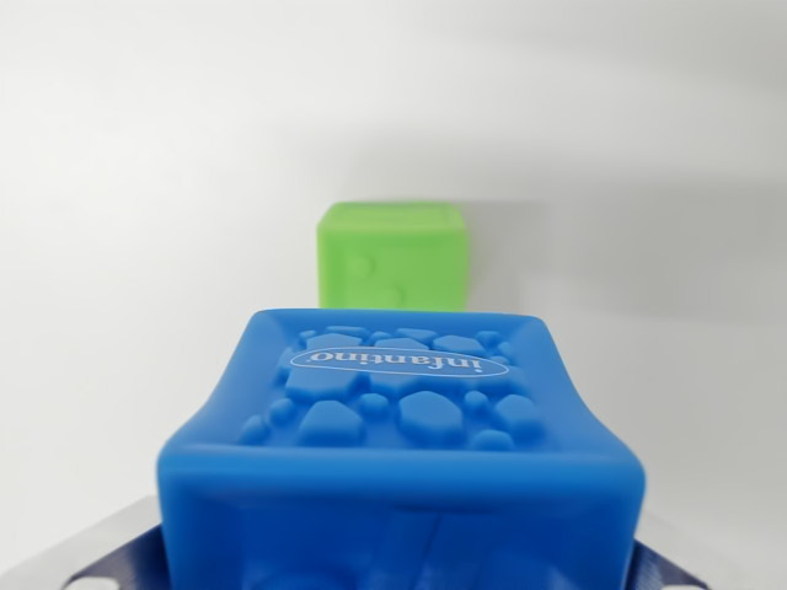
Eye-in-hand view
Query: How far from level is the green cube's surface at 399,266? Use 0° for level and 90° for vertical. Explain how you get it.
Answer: Normal (right, down, forward): [-0.02, 0.35, -0.94]
Up: [-0.02, 0.27, -0.96]
Result: 5 degrees
